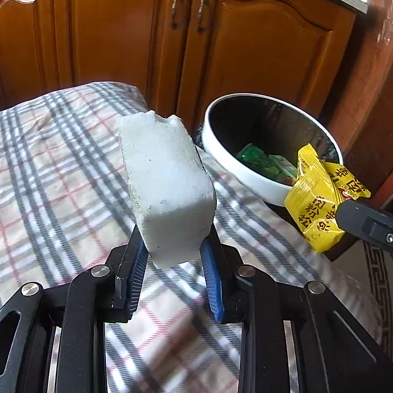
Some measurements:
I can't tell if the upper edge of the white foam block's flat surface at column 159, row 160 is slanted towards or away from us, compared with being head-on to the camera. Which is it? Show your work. Normal (right, down, forward): (0.05, -0.43, -0.90)
Result: away
